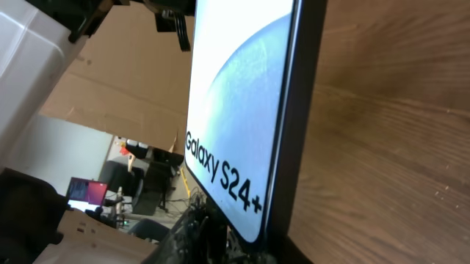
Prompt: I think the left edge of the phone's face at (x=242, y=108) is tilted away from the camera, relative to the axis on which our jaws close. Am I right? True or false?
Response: true

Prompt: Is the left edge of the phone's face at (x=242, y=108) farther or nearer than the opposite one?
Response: farther

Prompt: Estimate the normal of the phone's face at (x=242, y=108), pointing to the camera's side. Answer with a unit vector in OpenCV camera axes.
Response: [-0.89, -0.04, -0.46]

